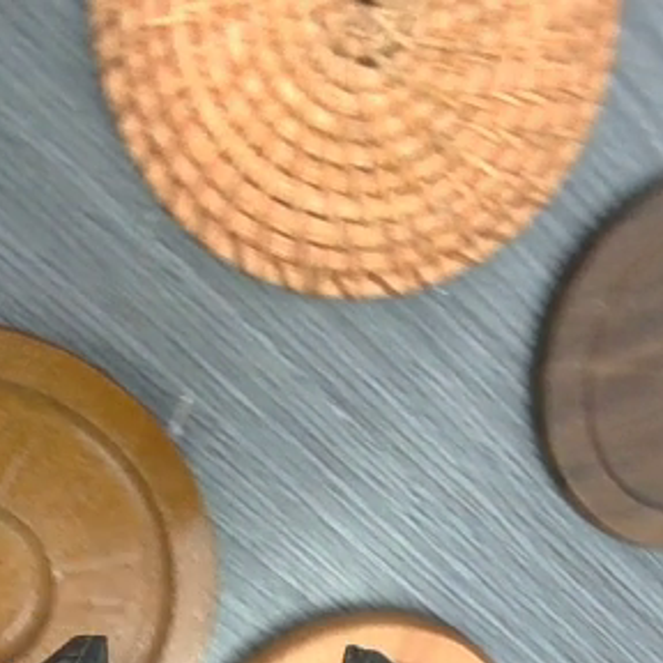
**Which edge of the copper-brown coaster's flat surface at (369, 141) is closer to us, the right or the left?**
Left

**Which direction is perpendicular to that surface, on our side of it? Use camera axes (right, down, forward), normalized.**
[0.30, 0.05, -0.95]

